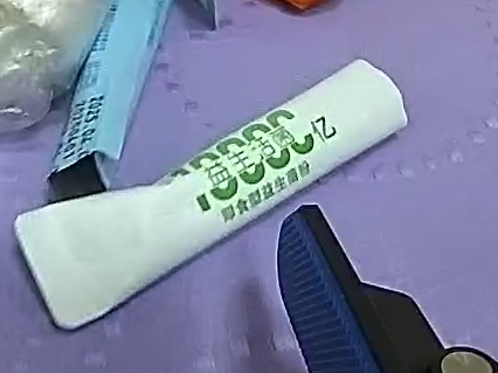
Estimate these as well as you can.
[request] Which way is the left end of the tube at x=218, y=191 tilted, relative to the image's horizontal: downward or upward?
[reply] Down.
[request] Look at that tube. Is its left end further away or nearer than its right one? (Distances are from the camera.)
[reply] Nearer.
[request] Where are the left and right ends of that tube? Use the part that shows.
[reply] x=38, y=292 and x=393, y=82
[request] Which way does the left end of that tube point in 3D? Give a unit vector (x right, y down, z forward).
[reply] [-0.75, 0.46, -0.48]
